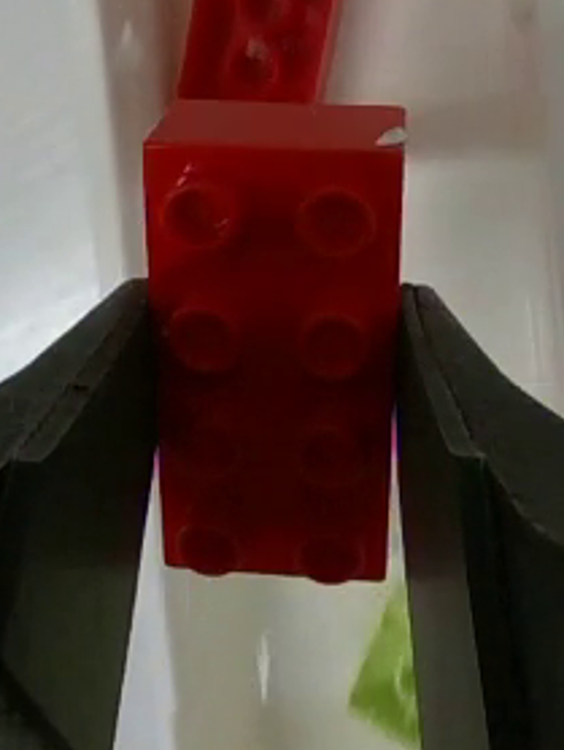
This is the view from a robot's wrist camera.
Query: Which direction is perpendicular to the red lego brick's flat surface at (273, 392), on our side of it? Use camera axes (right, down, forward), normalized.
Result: x=-0.10, y=0.47, z=-0.88
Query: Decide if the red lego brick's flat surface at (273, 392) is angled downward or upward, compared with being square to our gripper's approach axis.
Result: Upward
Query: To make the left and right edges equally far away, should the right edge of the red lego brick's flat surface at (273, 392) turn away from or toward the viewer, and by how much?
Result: Turn it away from the viewer by 7°
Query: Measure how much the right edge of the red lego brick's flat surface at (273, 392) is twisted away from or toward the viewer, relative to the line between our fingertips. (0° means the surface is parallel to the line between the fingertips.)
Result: Toward the viewer by 3°
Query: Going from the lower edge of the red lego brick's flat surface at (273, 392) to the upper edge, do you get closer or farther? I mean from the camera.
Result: Closer
